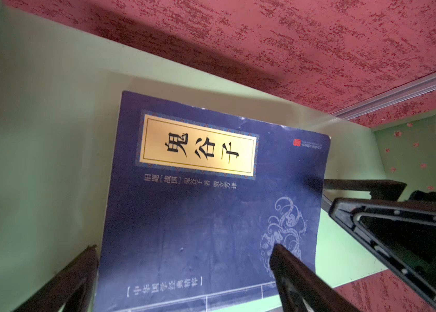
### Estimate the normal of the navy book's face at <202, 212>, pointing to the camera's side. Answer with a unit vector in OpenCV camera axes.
[0.53, -0.14, -0.84]

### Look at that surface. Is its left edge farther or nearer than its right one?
Nearer.

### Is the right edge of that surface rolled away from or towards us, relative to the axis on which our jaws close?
Away.

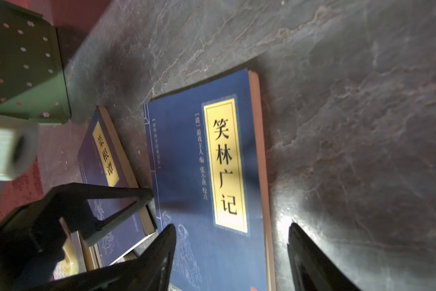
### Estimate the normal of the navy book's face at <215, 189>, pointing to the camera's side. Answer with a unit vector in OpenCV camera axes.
[-0.62, 0.12, -0.78]

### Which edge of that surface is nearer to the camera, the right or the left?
Right.

